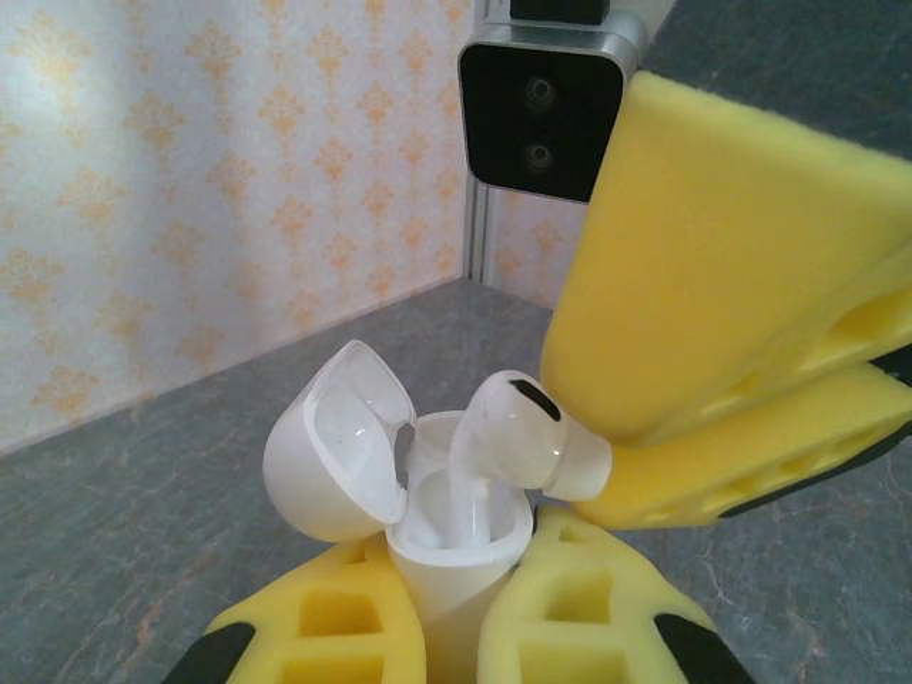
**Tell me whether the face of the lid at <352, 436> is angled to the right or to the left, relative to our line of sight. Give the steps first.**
Normal (right, down, forward): [0.73, -0.59, -0.35]
Result: to the right

